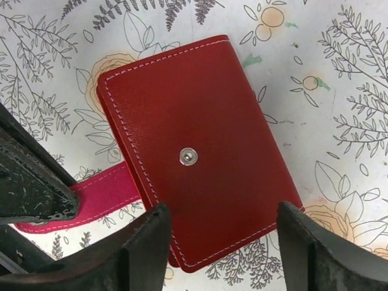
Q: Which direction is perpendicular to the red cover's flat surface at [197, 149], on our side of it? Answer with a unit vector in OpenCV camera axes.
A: x=0.13, y=-0.16, z=-0.98
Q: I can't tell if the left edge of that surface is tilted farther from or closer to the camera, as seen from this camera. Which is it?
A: closer
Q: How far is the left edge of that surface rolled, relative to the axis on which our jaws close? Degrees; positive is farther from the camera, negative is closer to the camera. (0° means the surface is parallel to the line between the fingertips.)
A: -14
